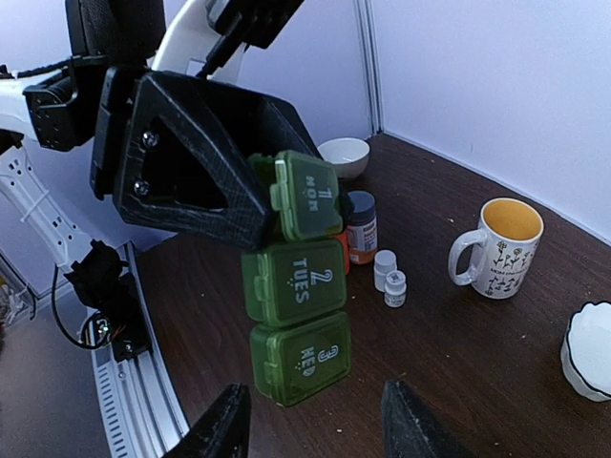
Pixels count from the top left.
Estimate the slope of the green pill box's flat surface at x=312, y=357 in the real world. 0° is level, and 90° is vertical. 68 degrees.
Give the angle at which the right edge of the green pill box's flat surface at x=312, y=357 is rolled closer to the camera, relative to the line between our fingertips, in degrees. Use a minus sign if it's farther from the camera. -46
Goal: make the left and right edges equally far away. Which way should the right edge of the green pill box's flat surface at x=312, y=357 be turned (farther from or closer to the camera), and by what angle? Turn it 48 degrees closer to the camera.
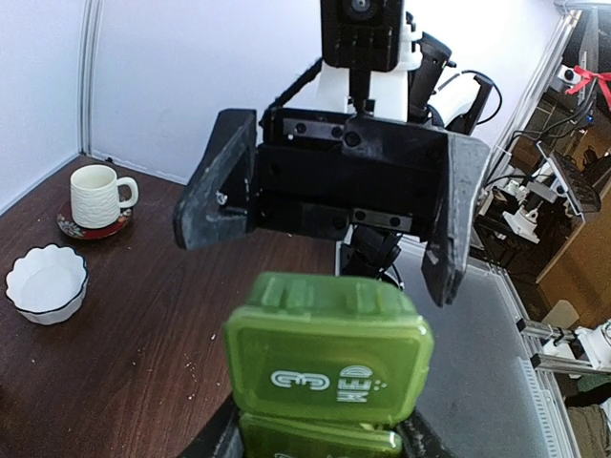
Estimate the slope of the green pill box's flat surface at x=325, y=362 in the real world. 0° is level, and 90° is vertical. 74 degrees.
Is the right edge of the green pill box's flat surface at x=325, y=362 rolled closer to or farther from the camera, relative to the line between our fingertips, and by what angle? 5 degrees closer.
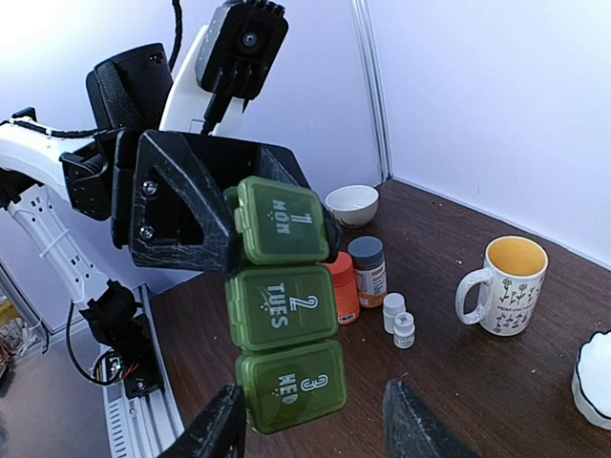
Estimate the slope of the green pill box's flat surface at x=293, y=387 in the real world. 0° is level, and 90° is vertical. 61 degrees.
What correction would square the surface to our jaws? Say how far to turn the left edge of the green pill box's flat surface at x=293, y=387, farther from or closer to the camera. Turn it 33 degrees farther from the camera.
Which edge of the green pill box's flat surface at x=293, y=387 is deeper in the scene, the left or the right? Right.
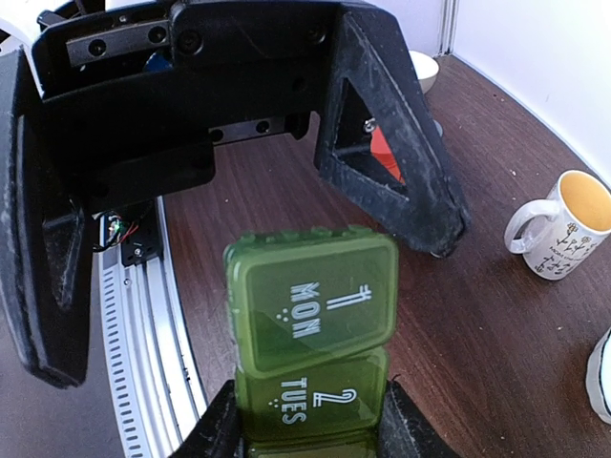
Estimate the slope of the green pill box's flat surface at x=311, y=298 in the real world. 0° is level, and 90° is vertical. 48 degrees.
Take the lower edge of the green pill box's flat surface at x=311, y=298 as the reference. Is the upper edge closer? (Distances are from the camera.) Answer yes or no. Yes.
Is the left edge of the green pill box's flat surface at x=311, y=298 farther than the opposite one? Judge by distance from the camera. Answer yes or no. No.
